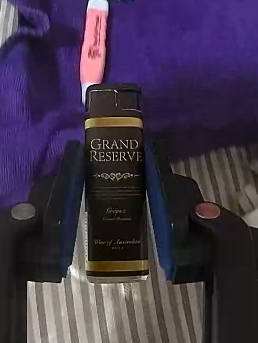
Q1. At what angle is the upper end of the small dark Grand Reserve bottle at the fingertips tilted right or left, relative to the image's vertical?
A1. 1° left.

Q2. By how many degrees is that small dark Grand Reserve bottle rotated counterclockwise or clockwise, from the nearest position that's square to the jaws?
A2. 1° counterclockwise.

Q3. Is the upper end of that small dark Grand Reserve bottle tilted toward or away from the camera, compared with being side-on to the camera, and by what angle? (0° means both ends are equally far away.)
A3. 7° away.

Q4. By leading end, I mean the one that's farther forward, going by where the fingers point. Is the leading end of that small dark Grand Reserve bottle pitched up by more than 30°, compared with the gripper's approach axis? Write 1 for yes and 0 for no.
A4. 1

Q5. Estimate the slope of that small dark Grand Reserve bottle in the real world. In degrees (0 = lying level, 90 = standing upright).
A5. 7°.

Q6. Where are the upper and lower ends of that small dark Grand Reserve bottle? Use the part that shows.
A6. <114, 84> and <116, 282>

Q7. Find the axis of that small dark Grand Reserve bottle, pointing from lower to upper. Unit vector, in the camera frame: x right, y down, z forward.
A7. (-0.03, -0.99, 0.16)

